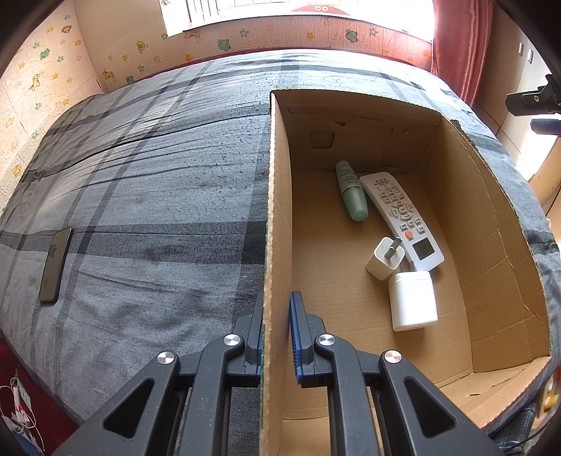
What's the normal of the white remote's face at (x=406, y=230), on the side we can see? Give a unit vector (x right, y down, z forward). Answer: x=-0.01, y=-0.49, z=-0.87
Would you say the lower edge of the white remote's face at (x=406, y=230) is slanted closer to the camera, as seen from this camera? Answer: yes
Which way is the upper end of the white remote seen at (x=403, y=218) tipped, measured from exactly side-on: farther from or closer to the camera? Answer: farther
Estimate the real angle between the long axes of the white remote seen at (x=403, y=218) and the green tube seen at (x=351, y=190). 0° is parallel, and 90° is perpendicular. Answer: 19°
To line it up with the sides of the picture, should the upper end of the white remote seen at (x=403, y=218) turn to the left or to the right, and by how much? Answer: turn it right by 34°
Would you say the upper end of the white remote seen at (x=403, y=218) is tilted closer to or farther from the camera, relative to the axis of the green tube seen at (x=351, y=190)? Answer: closer
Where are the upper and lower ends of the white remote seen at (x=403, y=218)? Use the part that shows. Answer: (x=368, y=170) and (x=433, y=268)
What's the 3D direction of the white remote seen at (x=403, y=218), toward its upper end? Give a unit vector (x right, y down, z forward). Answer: x=-0.38, y=-0.81, z=0.46
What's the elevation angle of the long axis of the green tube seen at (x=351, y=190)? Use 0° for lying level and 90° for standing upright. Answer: 1°
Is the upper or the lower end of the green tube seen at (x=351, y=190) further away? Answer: upper
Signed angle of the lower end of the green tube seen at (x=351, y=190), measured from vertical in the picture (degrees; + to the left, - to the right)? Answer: -18
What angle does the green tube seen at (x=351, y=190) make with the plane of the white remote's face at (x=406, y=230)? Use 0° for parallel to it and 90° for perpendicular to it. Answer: 3°
